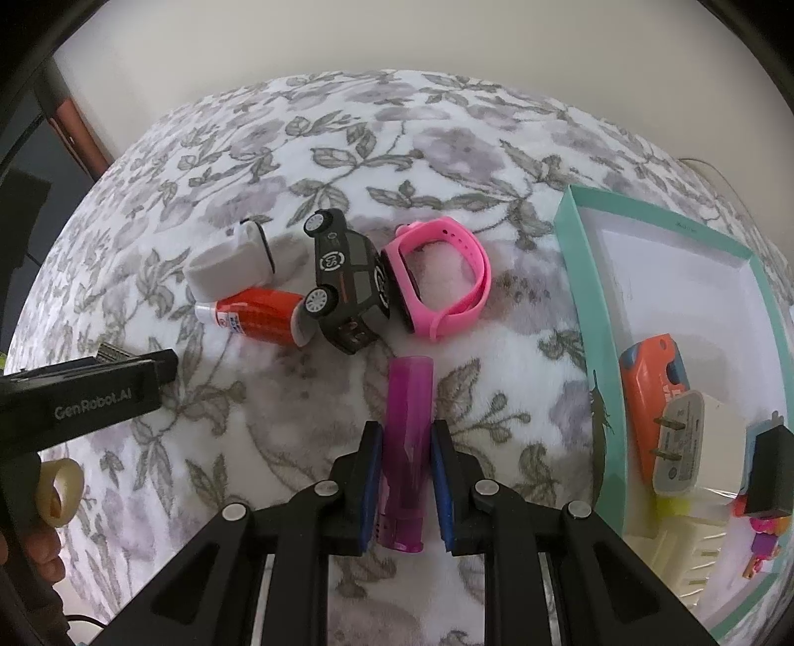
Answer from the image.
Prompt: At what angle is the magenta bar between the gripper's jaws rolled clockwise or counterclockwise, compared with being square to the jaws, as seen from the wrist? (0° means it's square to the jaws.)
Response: Clockwise by 6°

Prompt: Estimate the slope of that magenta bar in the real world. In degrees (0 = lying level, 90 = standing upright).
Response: 2°

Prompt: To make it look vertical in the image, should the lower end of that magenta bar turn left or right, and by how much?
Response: Turn it right by 5°

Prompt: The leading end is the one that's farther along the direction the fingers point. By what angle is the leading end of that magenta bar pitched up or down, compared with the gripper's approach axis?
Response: Up by 58°

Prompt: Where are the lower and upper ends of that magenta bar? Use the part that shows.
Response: x=396, y=551 and x=413, y=355

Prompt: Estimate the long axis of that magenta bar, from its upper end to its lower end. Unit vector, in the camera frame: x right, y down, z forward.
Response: [-0.09, 0.92, -0.38]

